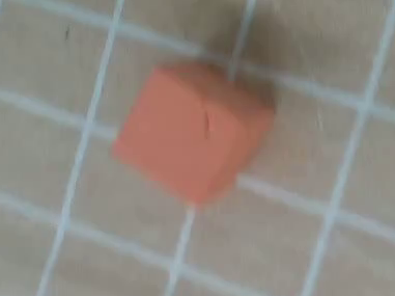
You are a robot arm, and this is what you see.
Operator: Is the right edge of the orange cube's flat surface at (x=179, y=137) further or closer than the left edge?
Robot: Closer.
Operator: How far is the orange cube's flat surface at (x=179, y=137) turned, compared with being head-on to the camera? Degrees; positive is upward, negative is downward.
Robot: -9
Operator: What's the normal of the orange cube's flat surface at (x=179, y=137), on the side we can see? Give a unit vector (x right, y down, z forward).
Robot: [-0.36, 0.16, -0.92]
